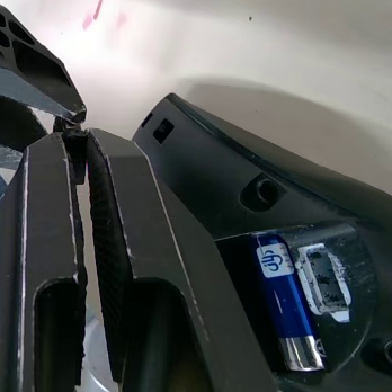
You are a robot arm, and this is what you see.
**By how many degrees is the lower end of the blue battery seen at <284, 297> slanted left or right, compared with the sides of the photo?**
Right by 18 deg

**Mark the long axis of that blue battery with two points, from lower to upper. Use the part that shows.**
<308, 371> and <264, 233>

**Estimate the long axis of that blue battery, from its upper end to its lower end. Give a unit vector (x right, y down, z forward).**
x=0.24, y=0.97, z=-0.06

